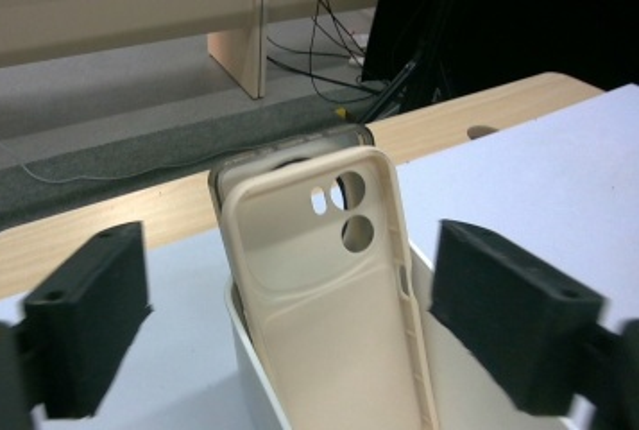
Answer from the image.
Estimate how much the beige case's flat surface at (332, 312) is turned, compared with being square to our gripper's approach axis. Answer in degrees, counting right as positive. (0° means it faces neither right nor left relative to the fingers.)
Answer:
20
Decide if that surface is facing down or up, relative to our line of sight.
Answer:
down
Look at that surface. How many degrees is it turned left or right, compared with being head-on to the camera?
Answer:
31° right
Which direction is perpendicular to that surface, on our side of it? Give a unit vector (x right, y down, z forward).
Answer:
x=0.48, y=0.09, z=-0.87
